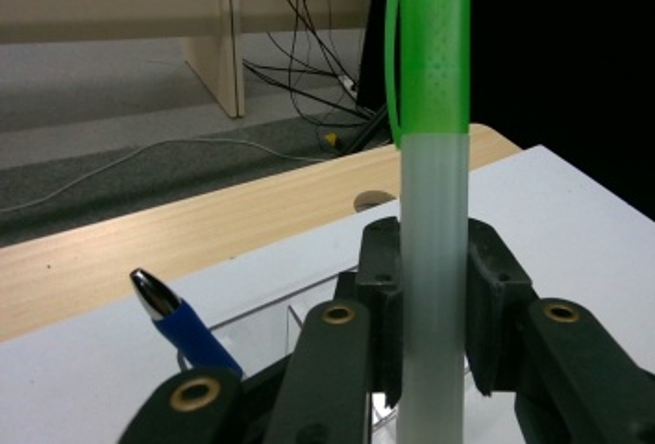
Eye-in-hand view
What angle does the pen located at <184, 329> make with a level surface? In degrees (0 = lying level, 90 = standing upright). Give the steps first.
Ends: upper <132, 272>; lower <234, 382>
Axis, lower to upper (right, down, forward): x=-0.42, y=-0.79, z=-0.45
Up: x=0.08, y=-0.72, z=-0.69
Result: 57°
